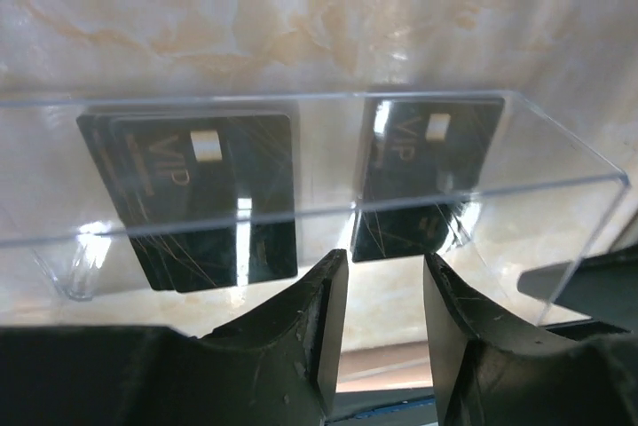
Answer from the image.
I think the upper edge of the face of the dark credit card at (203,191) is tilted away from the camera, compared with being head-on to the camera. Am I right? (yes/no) No.
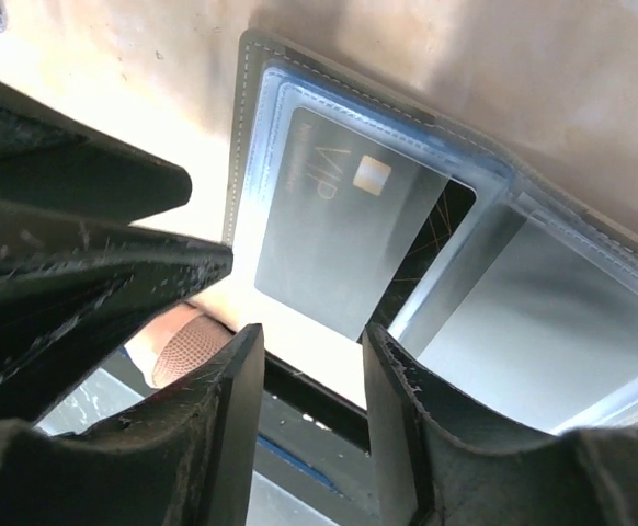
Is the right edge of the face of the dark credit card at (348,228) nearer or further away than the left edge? Nearer.
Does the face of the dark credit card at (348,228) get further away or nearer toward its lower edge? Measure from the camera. Further away.
